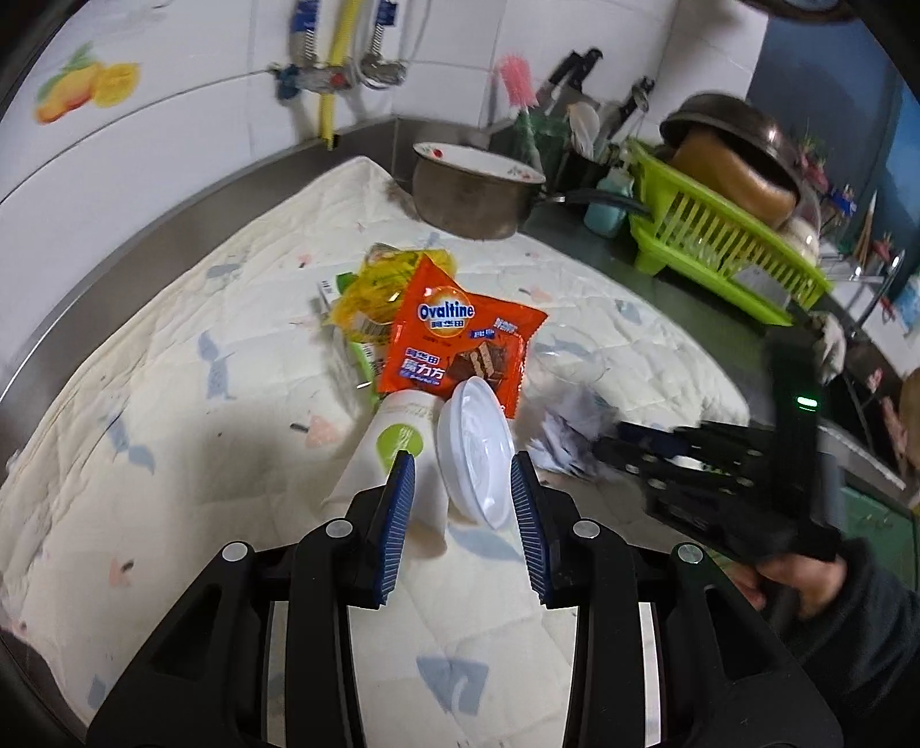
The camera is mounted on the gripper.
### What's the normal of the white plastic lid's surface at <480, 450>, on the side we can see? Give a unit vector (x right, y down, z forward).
[0.80, -0.27, -0.53]

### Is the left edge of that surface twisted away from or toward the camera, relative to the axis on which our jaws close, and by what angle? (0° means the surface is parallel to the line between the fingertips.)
Toward the camera by 53°.

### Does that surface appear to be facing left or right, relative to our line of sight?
Right.

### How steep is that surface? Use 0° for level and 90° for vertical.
45°.

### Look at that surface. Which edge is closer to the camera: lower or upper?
The lower edge.

